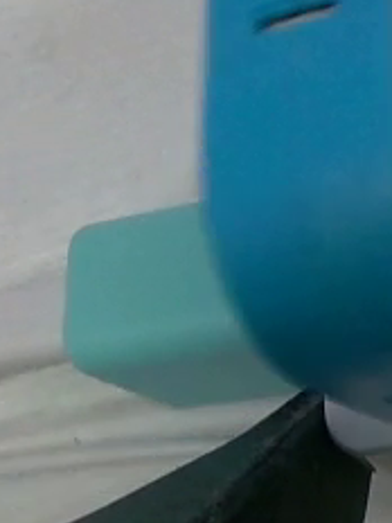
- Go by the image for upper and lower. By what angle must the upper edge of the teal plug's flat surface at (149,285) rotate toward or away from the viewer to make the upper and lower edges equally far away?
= turn it toward the viewer by 17 degrees
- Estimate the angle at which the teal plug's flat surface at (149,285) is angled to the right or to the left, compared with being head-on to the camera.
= left by 26 degrees
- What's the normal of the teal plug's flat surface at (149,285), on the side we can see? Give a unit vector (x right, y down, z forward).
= x=-0.39, y=-0.29, z=-0.87
